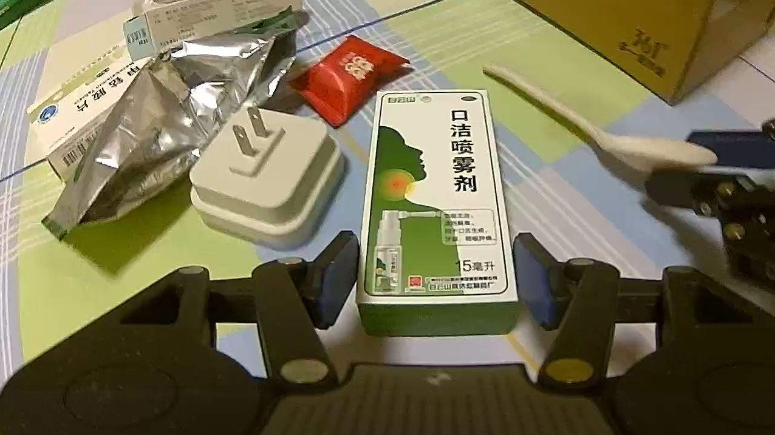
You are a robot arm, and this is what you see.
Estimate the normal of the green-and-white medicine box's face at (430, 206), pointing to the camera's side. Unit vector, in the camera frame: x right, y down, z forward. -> [-0.10, -0.57, -0.82]
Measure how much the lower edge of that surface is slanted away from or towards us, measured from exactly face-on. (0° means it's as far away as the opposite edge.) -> towards by 36°
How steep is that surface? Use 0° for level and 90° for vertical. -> 2°
